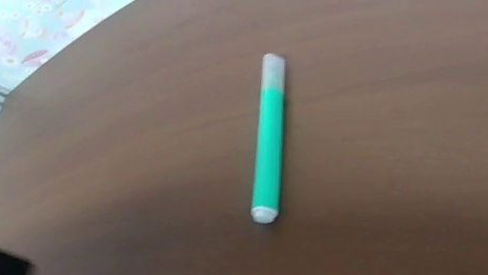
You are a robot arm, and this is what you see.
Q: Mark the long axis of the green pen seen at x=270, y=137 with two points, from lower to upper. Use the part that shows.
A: x=264, y=223 and x=273, y=54
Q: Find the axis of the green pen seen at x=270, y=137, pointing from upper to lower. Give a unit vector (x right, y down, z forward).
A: x=-0.09, y=0.84, z=-0.54
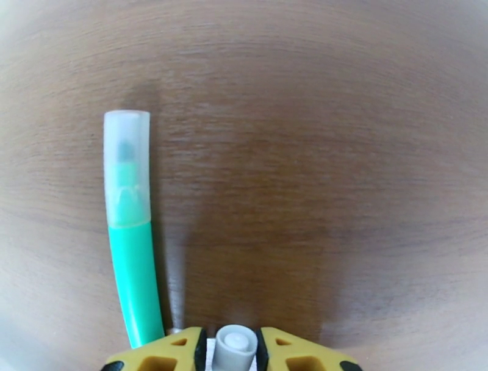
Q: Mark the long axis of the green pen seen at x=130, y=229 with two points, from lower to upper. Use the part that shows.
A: x=148, y=345 and x=128, y=110
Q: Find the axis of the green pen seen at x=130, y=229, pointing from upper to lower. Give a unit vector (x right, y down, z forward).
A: x=-0.03, y=0.99, z=0.12
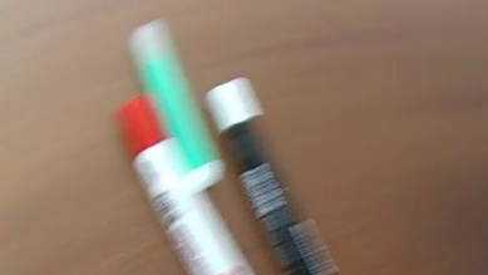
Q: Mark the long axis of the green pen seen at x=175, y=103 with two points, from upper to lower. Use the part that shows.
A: x=142, y=25 and x=213, y=183
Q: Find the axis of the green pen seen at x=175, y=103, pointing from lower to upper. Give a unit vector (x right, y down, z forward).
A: x=-0.41, y=-0.71, z=0.58
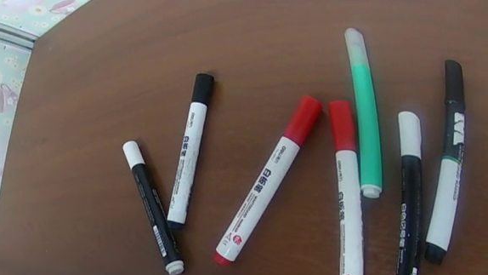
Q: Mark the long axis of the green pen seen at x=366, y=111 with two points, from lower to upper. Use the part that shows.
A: x=371, y=198 and x=351, y=28
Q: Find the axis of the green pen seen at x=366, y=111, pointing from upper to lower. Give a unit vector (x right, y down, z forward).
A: x=-0.07, y=0.93, z=-0.37
